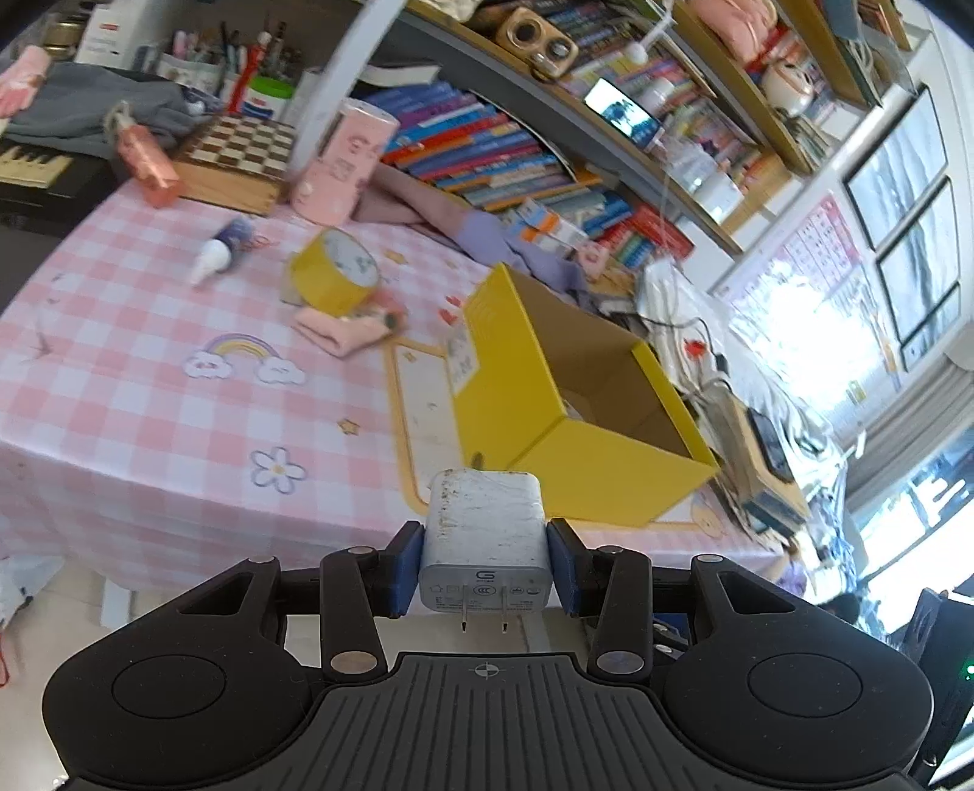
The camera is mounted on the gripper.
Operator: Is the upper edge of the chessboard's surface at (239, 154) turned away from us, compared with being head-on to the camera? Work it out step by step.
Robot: Normal (right, down, forward): x=0.53, y=-0.65, z=-0.54
Result: Yep.
